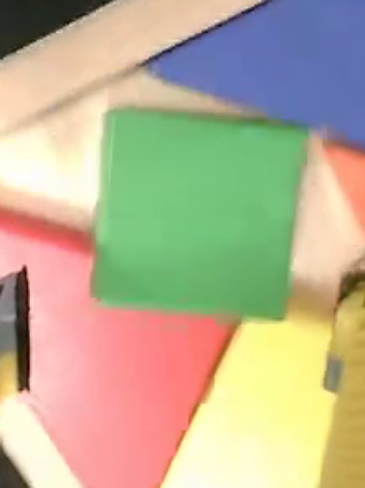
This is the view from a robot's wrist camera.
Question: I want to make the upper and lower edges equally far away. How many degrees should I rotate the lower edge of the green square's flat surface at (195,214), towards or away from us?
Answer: Turn it towards us by 19 degrees

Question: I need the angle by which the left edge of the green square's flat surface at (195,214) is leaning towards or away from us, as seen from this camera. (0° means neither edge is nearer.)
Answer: Towards by 7 degrees

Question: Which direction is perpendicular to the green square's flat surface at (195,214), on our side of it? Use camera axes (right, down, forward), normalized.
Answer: [0.10, 0.36, -0.93]

